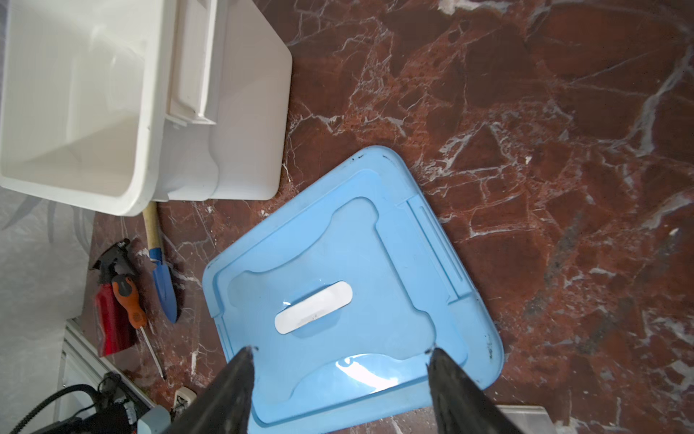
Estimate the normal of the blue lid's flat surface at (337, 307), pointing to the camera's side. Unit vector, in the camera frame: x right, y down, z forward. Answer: (-0.38, -0.05, -0.92)
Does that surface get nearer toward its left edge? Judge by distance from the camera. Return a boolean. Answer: false
